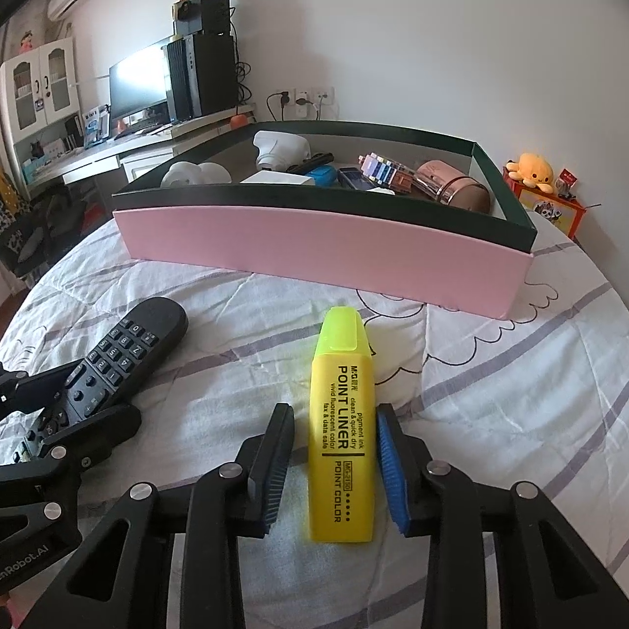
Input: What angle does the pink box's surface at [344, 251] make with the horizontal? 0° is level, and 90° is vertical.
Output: 88 deg.
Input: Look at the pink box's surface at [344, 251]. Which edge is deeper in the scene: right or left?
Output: Left.
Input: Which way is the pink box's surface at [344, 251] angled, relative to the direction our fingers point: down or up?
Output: Down.
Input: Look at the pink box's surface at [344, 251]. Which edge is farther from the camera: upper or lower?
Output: Lower.
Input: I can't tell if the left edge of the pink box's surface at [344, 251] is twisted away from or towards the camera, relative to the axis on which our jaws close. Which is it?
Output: Away.
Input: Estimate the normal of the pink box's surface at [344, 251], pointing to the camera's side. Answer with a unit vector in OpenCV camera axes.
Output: [-0.31, 0.66, -0.69]
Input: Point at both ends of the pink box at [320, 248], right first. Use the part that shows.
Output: [525, 294] and [112, 231]
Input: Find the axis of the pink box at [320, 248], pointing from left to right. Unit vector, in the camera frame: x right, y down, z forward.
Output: [0.95, 0.20, -0.23]
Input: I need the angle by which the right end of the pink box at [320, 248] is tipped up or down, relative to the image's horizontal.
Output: 9 deg down.
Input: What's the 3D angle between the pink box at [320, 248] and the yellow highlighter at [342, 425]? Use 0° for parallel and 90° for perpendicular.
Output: 76 deg.
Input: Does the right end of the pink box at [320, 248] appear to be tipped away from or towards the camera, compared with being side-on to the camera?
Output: Towards.
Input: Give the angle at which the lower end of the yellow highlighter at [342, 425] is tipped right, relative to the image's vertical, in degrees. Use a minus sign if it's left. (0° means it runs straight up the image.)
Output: 0
